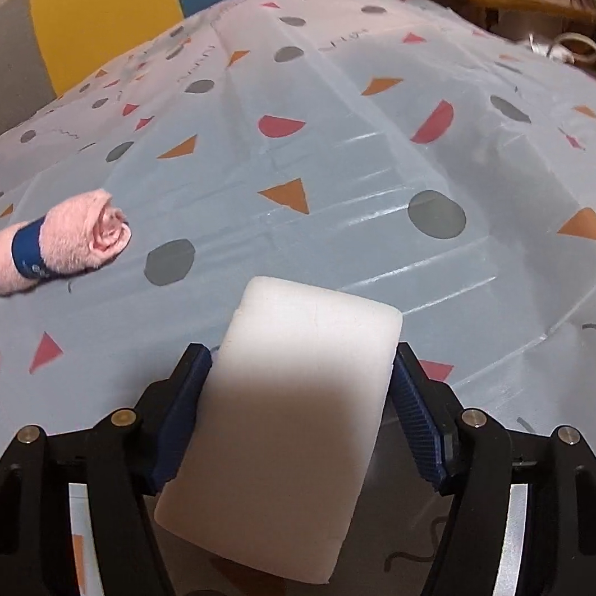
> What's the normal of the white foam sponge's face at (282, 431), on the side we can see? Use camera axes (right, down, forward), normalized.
x=-0.05, y=-0.53, z=-0.85
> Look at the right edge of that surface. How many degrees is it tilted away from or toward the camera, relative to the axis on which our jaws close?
toward by 3 deg
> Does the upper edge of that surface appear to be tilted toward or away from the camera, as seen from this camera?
away
